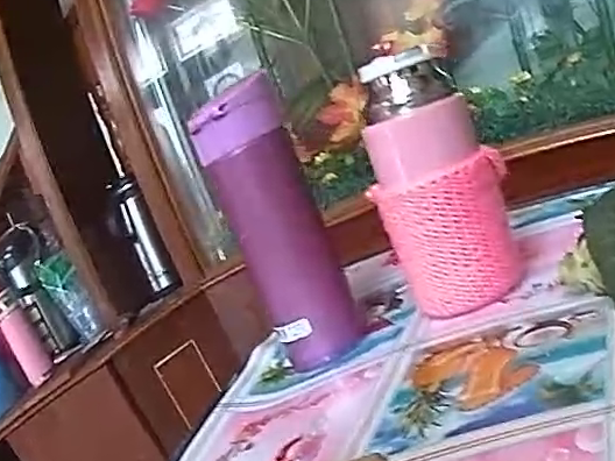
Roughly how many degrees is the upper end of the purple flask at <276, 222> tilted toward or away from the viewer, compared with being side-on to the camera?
5 degrees toward
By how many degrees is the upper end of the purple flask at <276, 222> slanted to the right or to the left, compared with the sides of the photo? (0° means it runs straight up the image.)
24 degrees left
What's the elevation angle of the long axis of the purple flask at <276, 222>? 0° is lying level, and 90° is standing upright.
89 degrees
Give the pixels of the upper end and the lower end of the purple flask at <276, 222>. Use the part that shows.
<222, 90> and <339, 354>
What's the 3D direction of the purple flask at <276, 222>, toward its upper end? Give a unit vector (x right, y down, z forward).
x=-0.44, y=-0.89, z=-0.12
